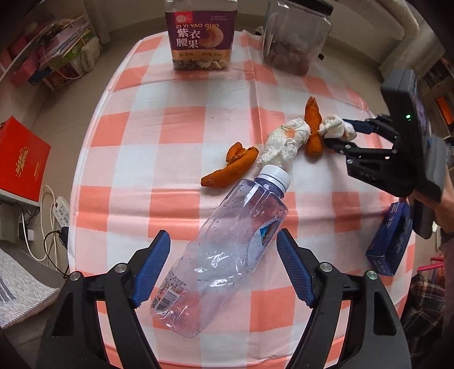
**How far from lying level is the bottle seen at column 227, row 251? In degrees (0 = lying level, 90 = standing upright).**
1°.

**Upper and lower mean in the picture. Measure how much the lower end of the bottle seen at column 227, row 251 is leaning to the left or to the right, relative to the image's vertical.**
To the left by 36°.

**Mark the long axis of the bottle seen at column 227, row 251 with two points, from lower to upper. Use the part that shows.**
column 167, row 327 and column 280, row 168

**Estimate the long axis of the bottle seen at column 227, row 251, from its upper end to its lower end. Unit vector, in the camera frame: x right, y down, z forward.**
x=-0.57, y=0.78, z=-0.27

